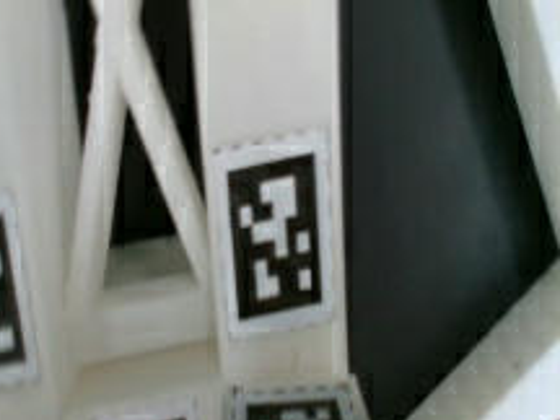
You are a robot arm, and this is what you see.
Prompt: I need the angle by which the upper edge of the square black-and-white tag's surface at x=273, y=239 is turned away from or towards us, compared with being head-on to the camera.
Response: 13 deg towards

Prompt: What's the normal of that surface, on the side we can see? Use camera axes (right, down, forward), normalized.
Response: (0.01, 0.18, -0.98)

